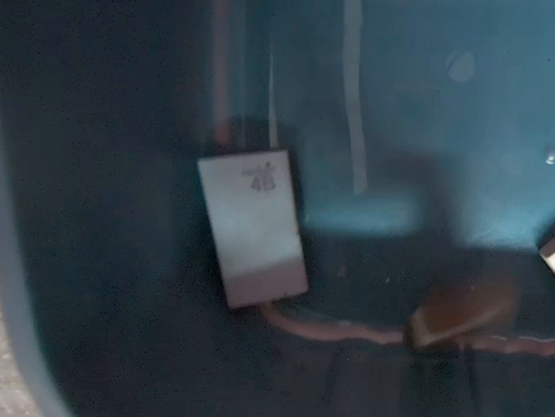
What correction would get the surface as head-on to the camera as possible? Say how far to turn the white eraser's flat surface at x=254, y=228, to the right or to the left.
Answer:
Turn it 8° right.
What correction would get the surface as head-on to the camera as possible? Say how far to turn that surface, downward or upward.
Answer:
Turn it 14° up.
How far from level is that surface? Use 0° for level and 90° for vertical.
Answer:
14°.
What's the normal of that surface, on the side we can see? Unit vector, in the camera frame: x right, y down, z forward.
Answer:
x=-0.08, y=0.20, z=-0.98
